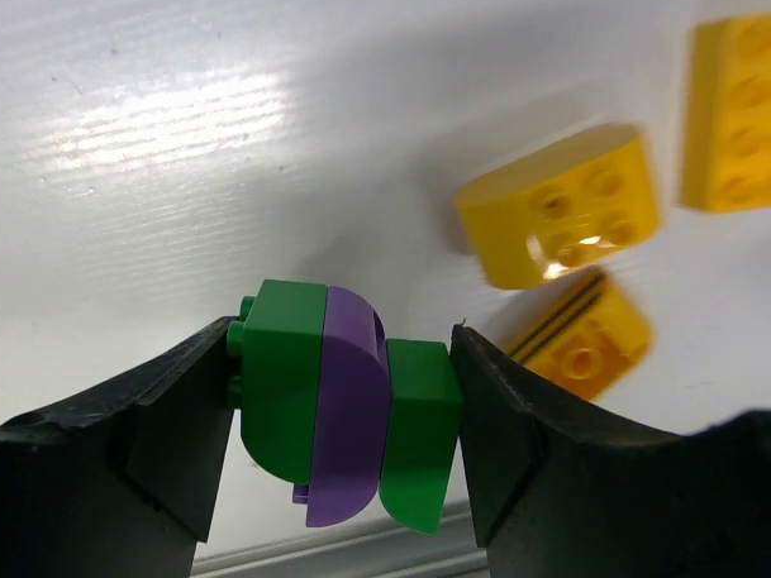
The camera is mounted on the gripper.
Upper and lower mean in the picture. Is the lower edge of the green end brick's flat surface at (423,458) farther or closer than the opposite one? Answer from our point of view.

farther

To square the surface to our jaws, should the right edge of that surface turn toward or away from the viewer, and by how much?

turn it 2° toward the viewer

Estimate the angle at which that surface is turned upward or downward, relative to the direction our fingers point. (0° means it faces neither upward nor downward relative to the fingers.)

28° upward

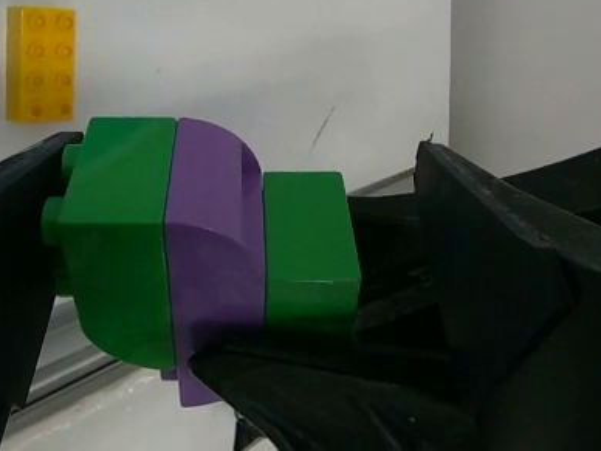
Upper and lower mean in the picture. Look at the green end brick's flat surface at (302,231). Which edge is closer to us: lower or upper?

the lower edge

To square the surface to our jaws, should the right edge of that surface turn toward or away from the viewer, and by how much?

turn it 4° toward the viewer

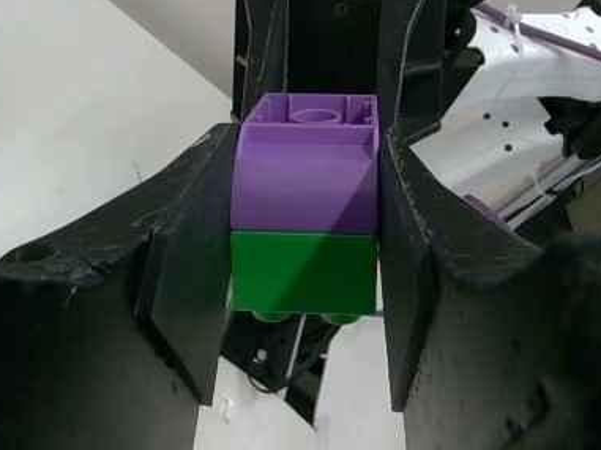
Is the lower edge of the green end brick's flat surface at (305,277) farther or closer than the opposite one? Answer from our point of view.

farther

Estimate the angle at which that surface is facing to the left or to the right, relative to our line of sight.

5° to the left

